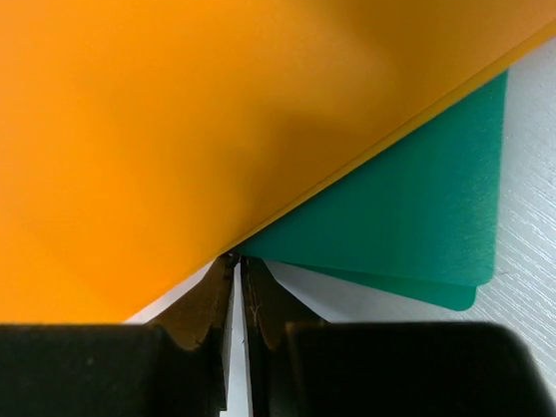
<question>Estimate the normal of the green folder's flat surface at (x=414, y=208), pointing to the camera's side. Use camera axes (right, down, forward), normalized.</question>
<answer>[-0.34, 0.34, -0.88]</answer>
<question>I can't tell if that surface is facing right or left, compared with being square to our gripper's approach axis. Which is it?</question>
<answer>left</answer>
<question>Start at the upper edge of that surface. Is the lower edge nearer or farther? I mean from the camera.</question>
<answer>farther</answer>
